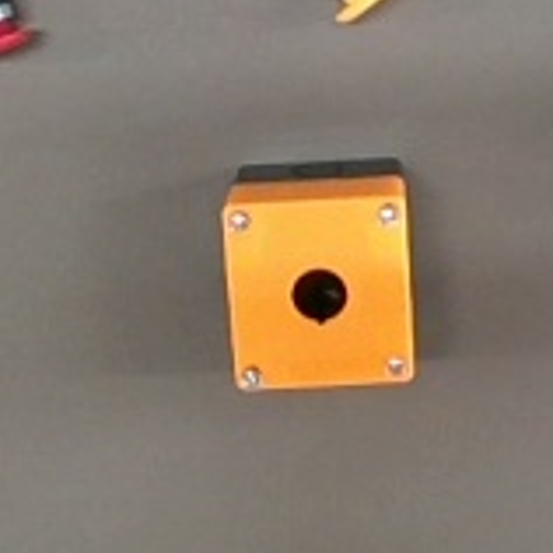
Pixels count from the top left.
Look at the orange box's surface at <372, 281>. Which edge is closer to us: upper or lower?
The upper edge
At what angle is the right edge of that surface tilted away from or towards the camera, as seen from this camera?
Towards the camera by 1°
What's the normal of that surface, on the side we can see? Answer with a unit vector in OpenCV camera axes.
(-0.09, 0.30, -0.95)
